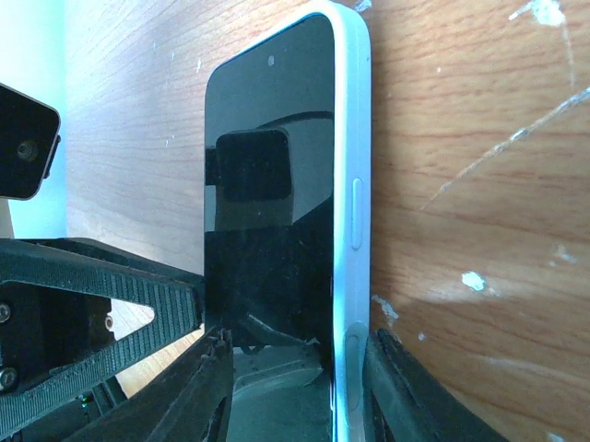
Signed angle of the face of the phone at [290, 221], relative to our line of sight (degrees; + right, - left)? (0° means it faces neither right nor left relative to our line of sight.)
-49
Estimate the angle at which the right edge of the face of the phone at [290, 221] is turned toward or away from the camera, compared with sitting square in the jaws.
47 degrees toward
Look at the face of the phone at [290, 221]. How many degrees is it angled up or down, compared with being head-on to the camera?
1 degree down
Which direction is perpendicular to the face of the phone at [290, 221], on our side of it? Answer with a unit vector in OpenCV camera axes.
[-0.75, 0.01, -0.66]
